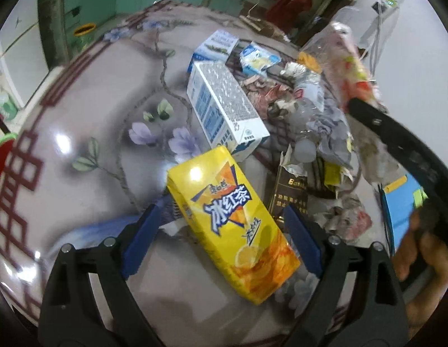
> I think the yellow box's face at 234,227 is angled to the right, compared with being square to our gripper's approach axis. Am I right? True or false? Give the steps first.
Normal (right, down, forward): (0.31, -0.33, -0.89)
Fingers: (-0.02, -0.34, 0.94)
Result: True.
